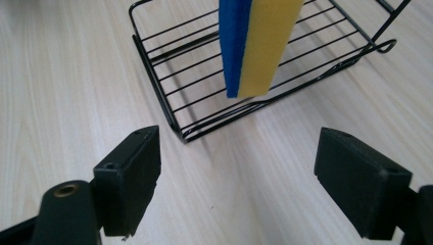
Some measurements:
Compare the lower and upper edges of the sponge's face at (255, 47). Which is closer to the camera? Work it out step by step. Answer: Normal (right, down, forward): x=0.03, y=0.91, z=-0.41
Result: Upper.
